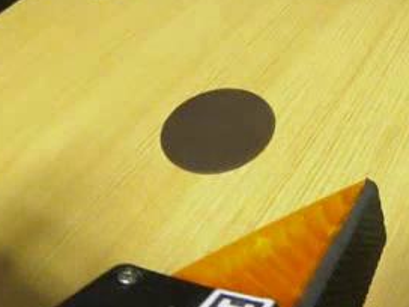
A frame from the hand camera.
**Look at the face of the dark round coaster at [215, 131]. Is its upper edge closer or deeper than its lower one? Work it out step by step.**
Normal (right, down, forward): [-0.36, -0.60, -0.72]
Result: deeper

